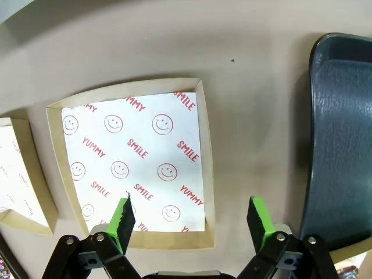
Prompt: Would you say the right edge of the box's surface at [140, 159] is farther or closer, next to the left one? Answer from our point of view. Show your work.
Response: Normal (right, down, forward): x=-0.09, y=0.28, z=-0.96
Result: closer

